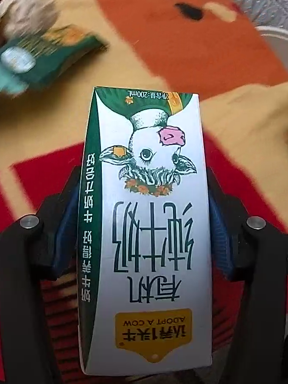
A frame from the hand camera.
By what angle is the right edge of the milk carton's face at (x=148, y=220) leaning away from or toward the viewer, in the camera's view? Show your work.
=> Normal (right, down, forward): (0.11, -0.18, -0.98)
Result: 7 degrees away from the viewer.
